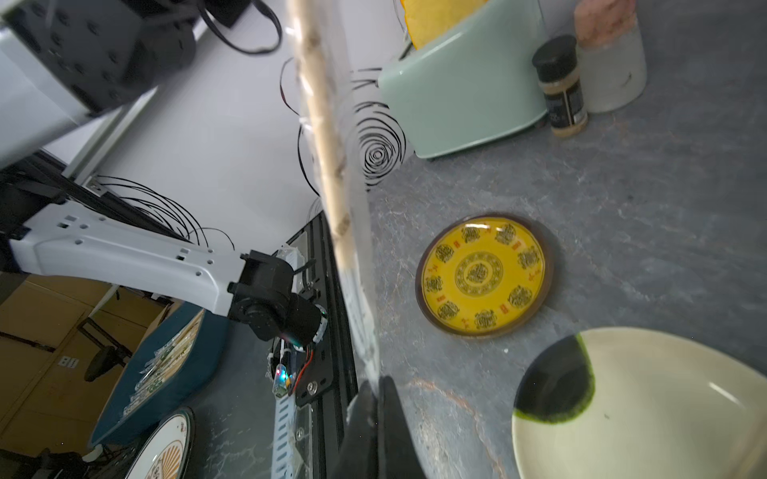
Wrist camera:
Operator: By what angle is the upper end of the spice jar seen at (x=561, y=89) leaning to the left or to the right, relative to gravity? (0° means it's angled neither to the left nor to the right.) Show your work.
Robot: Ends: upper (x=553, y=38); lower (x=569, y=136)
Axis, lower to upper (right, down, forward): (-0.54, -0.57, -0.61)
Up: (-0.56, -0.57, -0.60)
Result: To the right by 1 deg.
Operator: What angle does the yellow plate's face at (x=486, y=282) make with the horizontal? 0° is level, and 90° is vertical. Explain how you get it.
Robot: Normal (right, down, forward): (-0.57, -0.57, -0.59)
Up: (-0.56, -0.57, -0.60)
Result: 1 deg.
